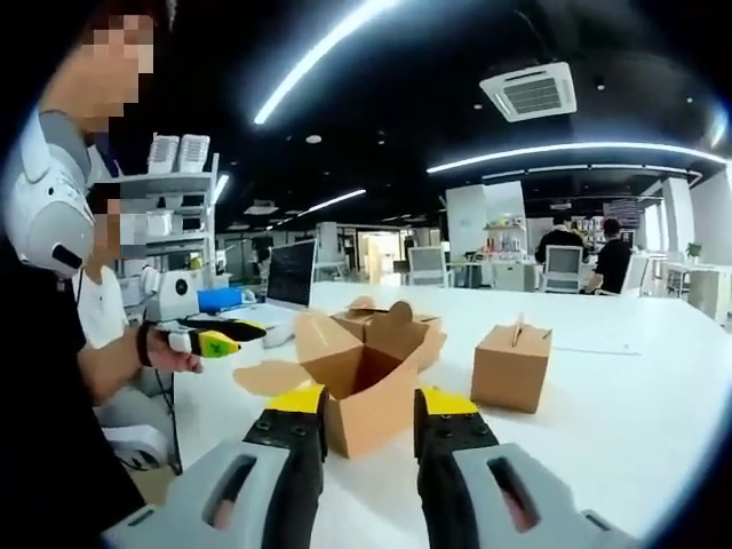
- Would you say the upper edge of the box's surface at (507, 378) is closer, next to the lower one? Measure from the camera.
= yep
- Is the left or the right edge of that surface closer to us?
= the right edge
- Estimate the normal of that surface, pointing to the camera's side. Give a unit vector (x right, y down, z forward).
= (-0.70, 0.13, -0.70)
